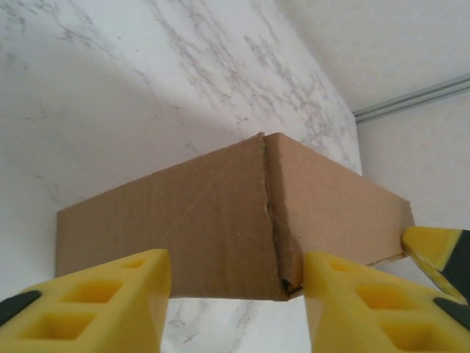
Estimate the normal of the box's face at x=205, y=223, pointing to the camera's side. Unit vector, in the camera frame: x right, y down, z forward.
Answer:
[-0.59, -0.15, -0.80]
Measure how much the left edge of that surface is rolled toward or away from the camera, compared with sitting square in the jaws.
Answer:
Away from the camera by 35 degrees
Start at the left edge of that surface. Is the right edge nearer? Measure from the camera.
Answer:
Yes
